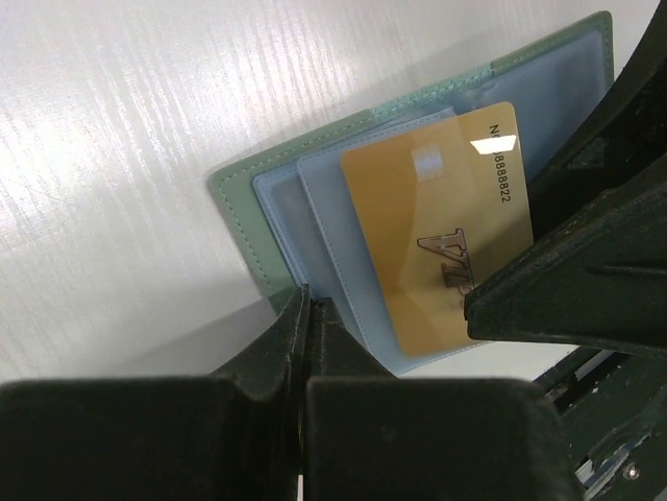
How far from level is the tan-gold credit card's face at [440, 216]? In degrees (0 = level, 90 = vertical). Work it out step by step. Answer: Normal (right, down, forward): [-0.16, 0.40, -0.91]
Up: [0.42, 0.12, -0.90]
Result: 37°.
